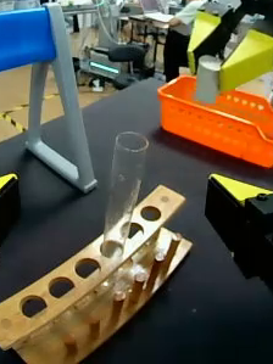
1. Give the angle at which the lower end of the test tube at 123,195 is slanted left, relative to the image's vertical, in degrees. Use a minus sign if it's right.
11
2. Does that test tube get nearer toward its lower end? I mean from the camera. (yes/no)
no
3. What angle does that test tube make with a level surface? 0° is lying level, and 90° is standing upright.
87°
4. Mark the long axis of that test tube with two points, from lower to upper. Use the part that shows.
110,258 and 134,132
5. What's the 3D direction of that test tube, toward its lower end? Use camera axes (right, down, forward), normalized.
(-0.15, 0.73, 0.67)
